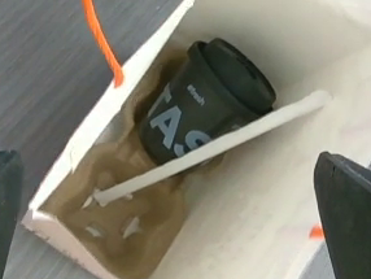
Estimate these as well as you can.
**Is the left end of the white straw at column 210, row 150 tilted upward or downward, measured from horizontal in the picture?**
Down

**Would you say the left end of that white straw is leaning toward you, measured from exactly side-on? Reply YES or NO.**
NO

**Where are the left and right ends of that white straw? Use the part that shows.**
column 90, row 205 and column 330, row 94

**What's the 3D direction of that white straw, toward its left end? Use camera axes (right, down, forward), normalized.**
(-0.77, 0.38, 0.51)

